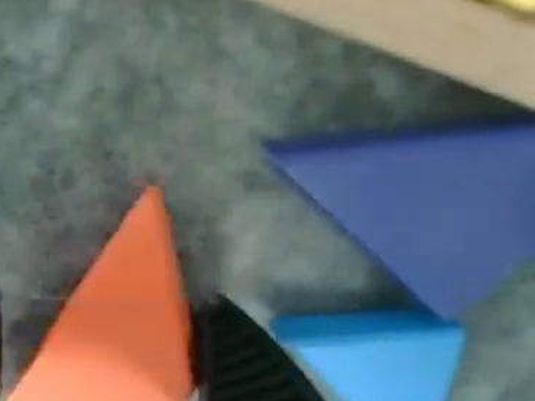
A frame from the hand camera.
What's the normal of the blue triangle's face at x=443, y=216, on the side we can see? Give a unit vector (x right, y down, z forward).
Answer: [0.31, 0.40, -0.86]
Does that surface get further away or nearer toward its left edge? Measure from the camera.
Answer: Nearer
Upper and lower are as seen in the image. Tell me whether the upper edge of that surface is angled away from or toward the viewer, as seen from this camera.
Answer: Toward
